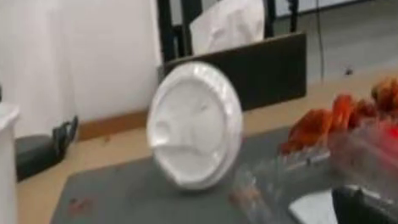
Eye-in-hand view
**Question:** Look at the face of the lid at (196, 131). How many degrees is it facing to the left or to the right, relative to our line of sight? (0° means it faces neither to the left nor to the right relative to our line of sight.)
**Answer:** 14 degrees left.

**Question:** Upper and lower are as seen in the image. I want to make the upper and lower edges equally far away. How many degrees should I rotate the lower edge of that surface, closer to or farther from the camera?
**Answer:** Turn it 4 degrees closer to the camera.

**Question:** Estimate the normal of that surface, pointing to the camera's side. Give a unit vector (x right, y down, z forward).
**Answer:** (-0.23, 0.03, -0.97)

